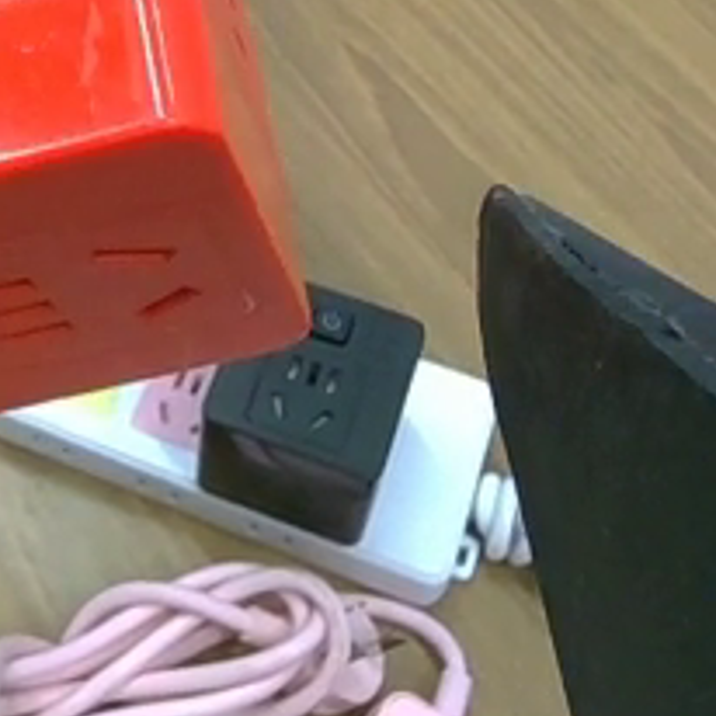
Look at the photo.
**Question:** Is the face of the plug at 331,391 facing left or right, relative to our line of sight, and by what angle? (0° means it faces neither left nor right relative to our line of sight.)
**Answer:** 5 deg right

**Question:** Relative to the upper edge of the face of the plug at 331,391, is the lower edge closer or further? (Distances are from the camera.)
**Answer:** closer

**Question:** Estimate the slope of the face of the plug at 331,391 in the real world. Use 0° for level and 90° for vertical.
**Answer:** 3 deg

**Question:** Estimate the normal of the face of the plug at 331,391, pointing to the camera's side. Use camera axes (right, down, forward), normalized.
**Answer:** x=0.10, y=-0.42, z=-0.90

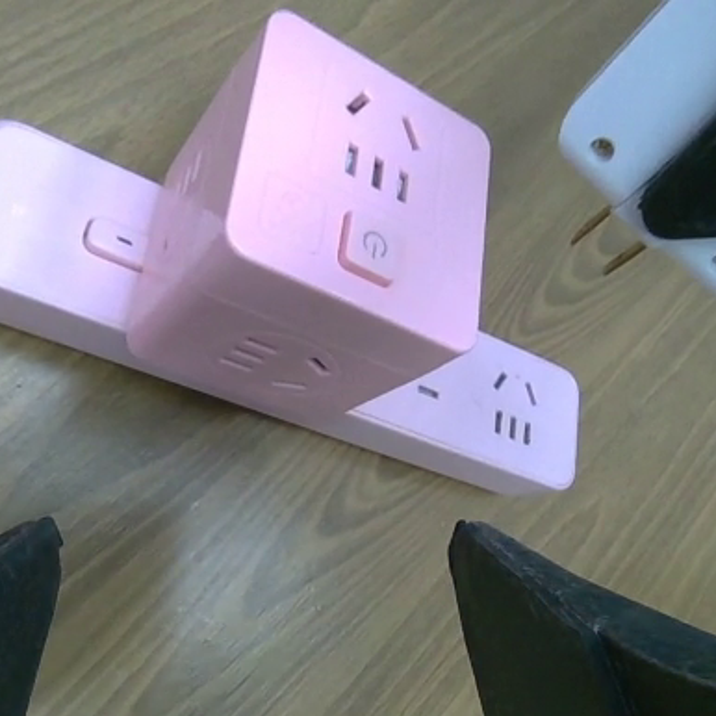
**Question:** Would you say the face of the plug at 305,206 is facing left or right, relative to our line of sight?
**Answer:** right

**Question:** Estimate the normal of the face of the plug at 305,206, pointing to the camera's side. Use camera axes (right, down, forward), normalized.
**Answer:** x=0.54, y=-0.32, z=-0.78

